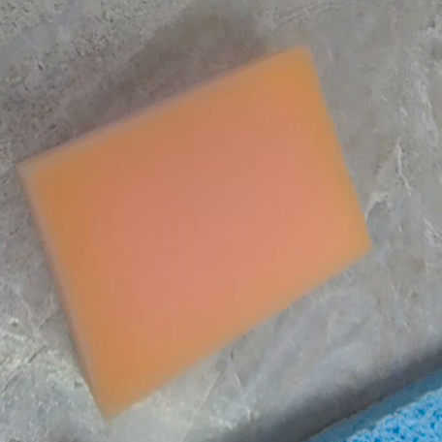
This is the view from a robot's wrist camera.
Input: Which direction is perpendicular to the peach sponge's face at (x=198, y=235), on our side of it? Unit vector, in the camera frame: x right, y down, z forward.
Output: (0.39, 0.11, -0.91)
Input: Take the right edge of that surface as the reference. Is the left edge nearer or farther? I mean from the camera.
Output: Nearer
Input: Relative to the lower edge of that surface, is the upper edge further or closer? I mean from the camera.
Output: Closer
